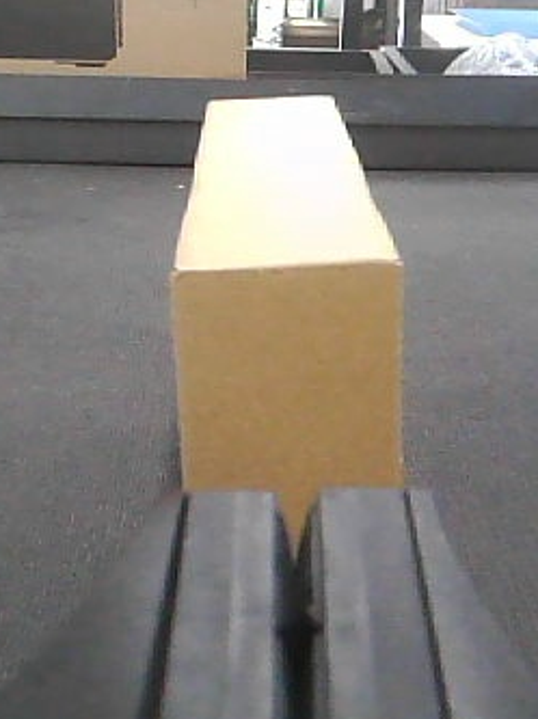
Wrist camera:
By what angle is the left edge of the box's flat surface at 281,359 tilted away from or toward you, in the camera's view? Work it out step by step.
Normal (right, down, forward): [0.07, 0.79, -0.61]
Result: 7° toward me
